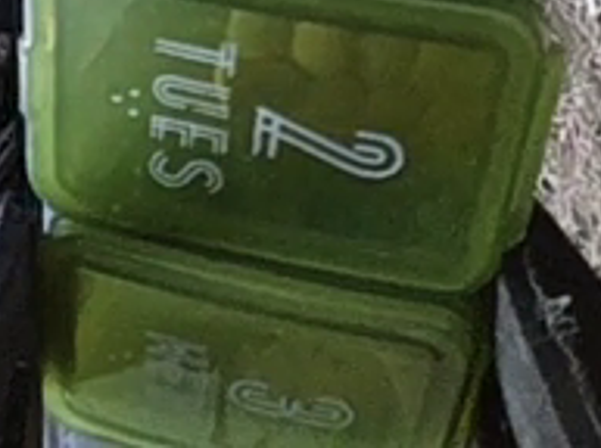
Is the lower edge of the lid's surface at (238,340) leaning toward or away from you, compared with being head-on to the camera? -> Away
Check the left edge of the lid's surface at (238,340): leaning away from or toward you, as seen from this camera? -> Away
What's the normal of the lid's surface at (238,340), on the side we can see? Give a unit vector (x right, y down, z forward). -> [-0.20, 0.61, -0.77]
